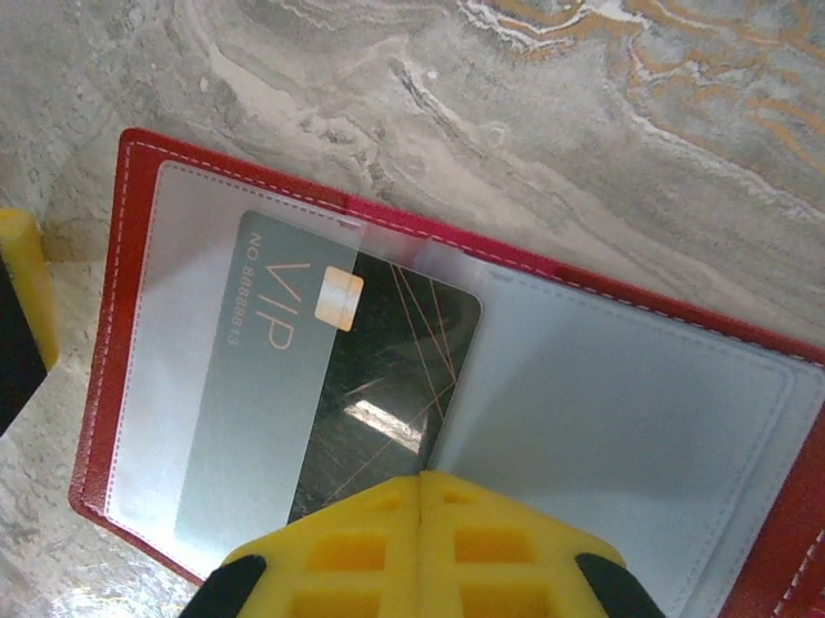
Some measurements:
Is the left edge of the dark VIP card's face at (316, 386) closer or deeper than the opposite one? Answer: deeper
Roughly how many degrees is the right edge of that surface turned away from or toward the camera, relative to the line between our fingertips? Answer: toward by 19°
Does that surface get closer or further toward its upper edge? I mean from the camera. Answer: closer
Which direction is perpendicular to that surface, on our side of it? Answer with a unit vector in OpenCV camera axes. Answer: x=-0.34, y=0.14, z=-0.93
